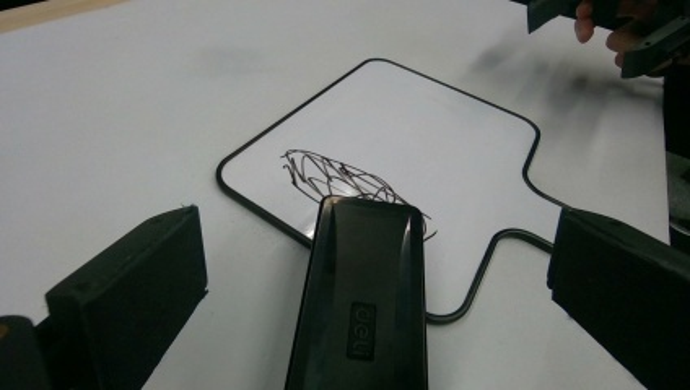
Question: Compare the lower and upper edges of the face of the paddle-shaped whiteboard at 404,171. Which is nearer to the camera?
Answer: Lower

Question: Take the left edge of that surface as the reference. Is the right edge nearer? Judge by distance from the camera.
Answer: No

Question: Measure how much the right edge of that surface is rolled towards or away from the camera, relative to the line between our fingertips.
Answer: 6° away

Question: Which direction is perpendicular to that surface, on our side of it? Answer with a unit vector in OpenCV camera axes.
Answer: (0.11, -0.66, -0.74)

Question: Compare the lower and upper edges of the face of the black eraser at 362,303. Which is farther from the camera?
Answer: Upper

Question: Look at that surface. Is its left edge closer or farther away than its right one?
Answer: Closer

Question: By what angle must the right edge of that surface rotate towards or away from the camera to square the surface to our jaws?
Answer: Turn it 7° towards the camera

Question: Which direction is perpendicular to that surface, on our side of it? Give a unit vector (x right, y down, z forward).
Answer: (0.13, -0.62, -0.77)

